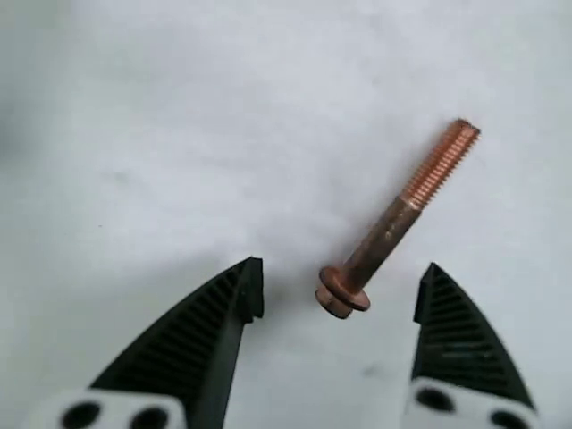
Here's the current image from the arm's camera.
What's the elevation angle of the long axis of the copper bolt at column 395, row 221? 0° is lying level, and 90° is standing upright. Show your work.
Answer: Ends: upper column 470, row 123; lower column 326, row 310
Axis, lower to upper (right, down, forward): x=0.56, y=-0.81, z=-0.19
Up: x=0.09, y=0.44, z=-0.89
Result: 8°
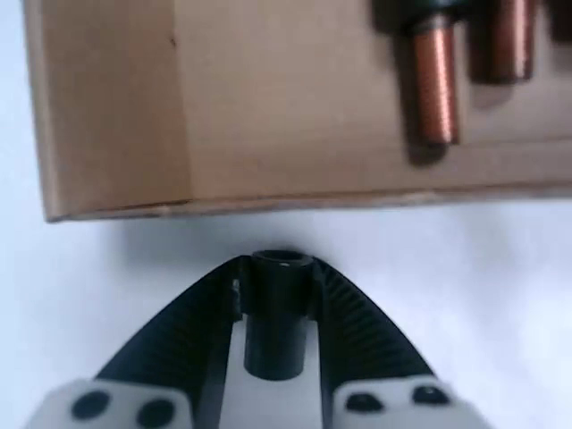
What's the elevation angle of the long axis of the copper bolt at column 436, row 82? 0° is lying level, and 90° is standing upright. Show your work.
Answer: Ends: lower column 439, row 145; upper column 433, row 14
Axis, upper to lower (right, down, forward): x=0.12, y=0.97, z=0.19
Up: x=-0.28, y=0.11, z=-0.95
Result: 6°
